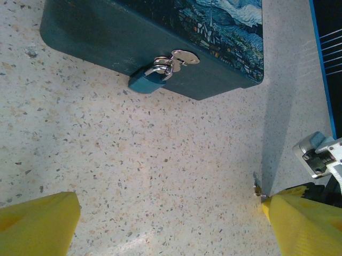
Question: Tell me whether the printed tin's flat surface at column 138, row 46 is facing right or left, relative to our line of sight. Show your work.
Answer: Normal (right, down, forward): [-0.09, 0.98, -0.19]
Result: left

